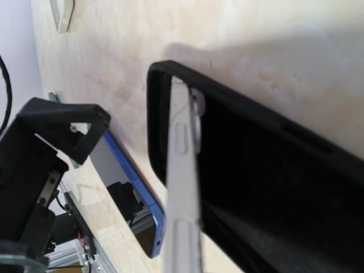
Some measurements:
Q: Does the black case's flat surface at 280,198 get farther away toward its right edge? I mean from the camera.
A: no
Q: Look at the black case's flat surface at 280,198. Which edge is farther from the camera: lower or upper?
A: lower
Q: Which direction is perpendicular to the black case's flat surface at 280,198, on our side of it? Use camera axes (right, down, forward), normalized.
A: (-0.82, 0.25, -0.51)
